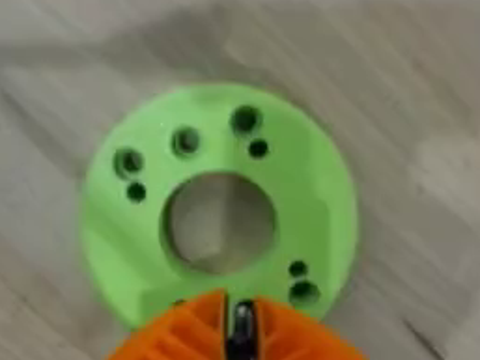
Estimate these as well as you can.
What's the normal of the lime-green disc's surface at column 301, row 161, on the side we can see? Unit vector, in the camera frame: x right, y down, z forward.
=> [0.02, 0.12, -0.99]
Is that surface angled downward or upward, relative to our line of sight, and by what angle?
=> Downward by 6 degrees
